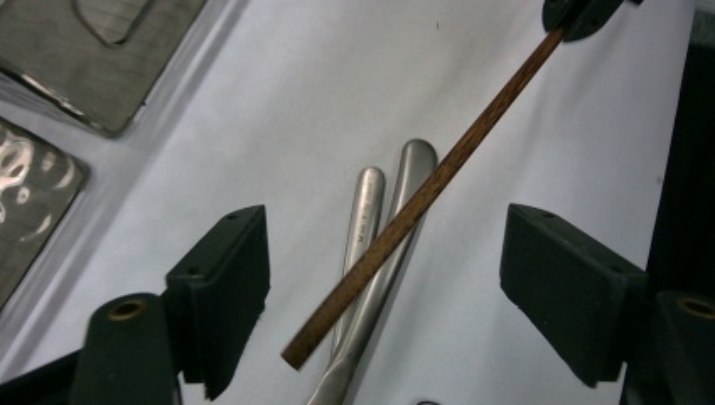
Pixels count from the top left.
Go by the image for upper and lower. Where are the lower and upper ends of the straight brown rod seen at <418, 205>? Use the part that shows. <288, 362> and <561, 28>
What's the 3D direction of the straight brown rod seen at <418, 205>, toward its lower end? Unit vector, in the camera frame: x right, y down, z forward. (-0.64, 0.72, -0.29)
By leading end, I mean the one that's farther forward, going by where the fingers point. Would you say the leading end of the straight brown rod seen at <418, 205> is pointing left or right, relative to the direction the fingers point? Right
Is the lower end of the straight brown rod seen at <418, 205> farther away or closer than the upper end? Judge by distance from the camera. Closer
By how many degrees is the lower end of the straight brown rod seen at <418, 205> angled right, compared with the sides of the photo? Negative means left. -39
